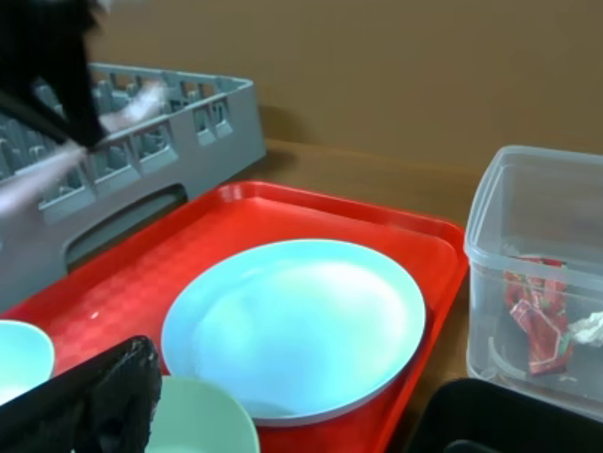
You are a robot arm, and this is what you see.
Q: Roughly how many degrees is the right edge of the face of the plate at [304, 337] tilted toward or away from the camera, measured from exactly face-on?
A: 7° toward
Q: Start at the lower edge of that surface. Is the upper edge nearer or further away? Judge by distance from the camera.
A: Further away
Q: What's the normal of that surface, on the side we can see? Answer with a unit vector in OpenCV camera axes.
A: [-0.07, -0.85, -0.52]
